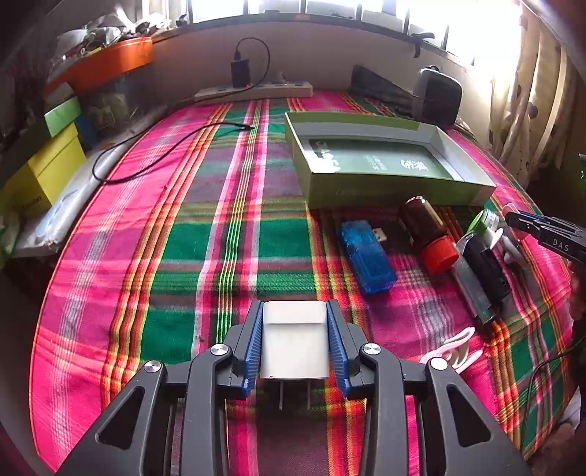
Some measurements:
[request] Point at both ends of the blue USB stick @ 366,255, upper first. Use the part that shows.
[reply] 350,219 and 381,292
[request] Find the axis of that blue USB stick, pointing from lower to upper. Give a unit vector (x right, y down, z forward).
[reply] x=-0.19, y=-0.79, z=0.59
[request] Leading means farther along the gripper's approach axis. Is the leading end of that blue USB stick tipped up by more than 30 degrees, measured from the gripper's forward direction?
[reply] yes
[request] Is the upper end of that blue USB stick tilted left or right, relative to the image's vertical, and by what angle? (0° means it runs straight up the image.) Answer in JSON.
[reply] {"direction": "left", "degrees": 23}
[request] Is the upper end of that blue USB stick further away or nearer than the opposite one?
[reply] further away
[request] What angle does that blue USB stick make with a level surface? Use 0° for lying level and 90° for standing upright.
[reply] 3 degrees
